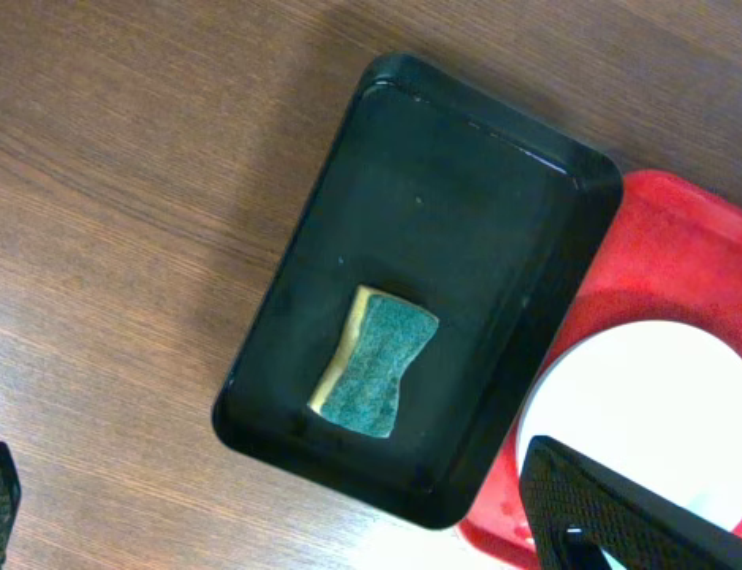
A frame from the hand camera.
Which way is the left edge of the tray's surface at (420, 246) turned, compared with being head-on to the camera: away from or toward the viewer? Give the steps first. Normal (right, down, forward): [0.24, 0.08, -0.97]
Result: Toward.
